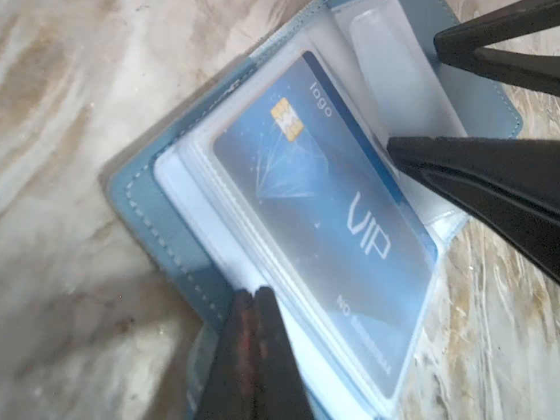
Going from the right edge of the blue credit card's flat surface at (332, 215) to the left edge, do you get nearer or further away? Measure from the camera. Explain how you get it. Normal (right, down, forward): x=0.61, y=-0.06, z=-0.79
Result: Nearer
